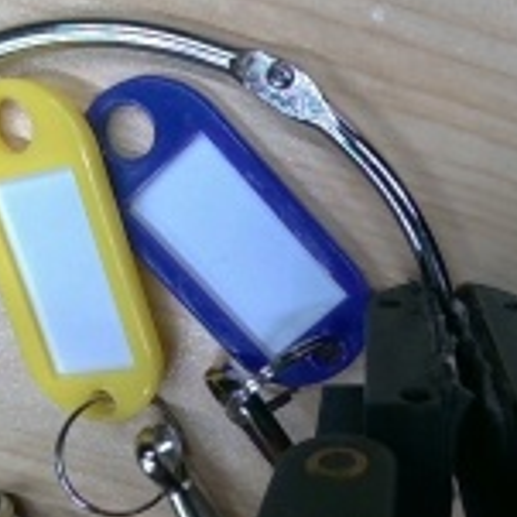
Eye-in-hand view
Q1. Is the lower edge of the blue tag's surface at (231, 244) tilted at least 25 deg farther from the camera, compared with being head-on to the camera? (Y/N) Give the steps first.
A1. Normal (right, down, forward): [-0.17, 0.28, -0.94]
Result: N

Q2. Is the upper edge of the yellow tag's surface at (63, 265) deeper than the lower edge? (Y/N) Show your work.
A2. Normal (right, down, forward): [-0.17, 0.26, -0.95]
Result: N

